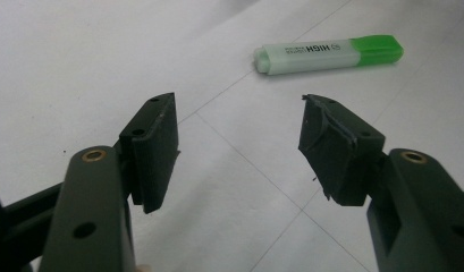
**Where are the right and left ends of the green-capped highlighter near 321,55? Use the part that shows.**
403,48 and 254,61

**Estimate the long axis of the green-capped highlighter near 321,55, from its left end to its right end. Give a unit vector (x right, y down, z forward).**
x=0.98, y=-0.14, z=0.17

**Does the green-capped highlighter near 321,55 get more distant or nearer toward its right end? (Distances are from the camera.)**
more distant

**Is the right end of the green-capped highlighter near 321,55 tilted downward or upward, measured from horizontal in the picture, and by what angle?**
up by 5°

